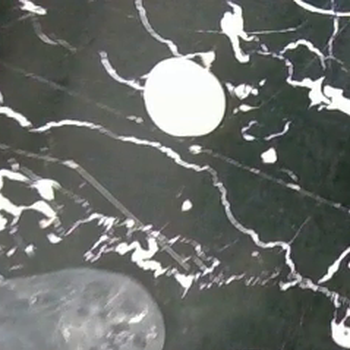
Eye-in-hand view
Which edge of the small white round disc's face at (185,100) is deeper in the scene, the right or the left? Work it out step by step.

Normal (right, down, forward): (-0.45, 0.04, -0.89)
Result: Left

